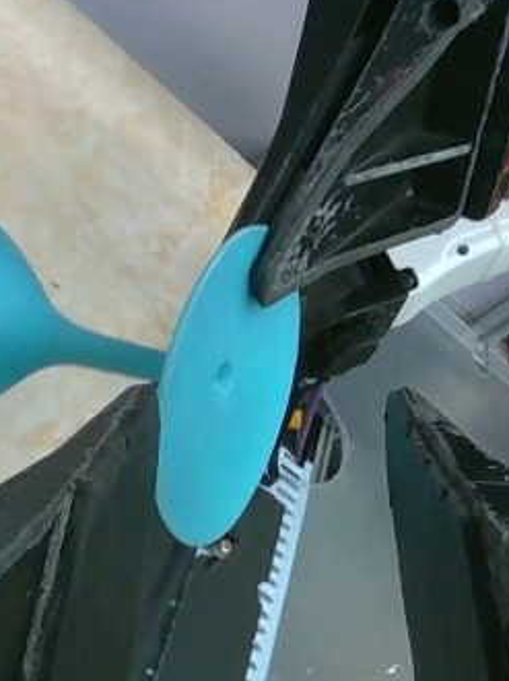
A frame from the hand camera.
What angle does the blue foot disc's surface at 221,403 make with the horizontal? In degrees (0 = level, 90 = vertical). 42°
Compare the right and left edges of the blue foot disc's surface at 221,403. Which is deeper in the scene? The right edge
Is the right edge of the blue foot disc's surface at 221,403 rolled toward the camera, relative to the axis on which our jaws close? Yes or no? No
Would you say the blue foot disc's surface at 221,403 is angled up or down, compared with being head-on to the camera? Down
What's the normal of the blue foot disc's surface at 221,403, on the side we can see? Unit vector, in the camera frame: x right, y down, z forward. [0.90, 0.14, -0.41]
